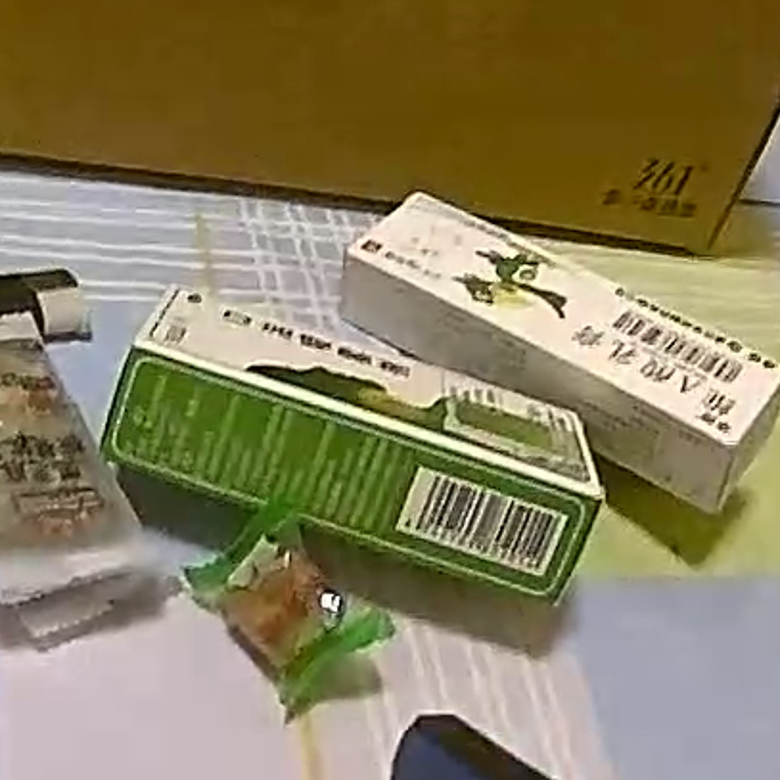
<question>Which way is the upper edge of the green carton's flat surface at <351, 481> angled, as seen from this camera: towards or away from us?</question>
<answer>towards</answer>
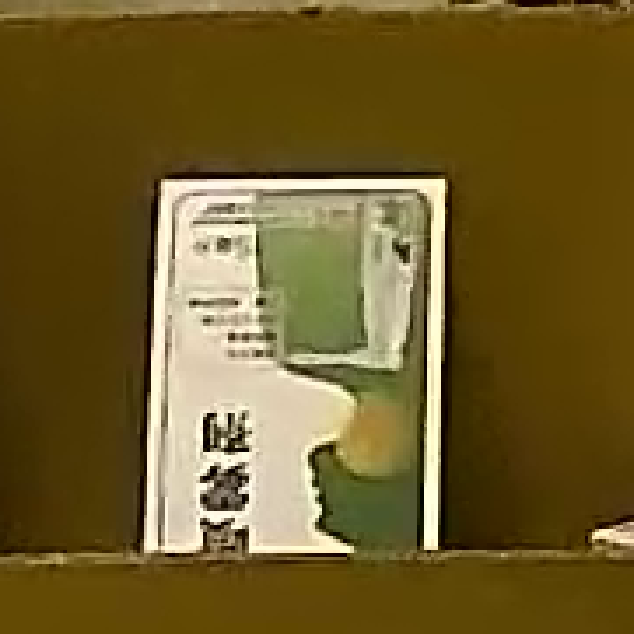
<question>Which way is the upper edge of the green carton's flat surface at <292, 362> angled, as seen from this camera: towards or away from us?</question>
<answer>away</answer>
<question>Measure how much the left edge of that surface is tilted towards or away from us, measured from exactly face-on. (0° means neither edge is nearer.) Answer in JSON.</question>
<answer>{"direction": "away", "degrees": 1}</answer>
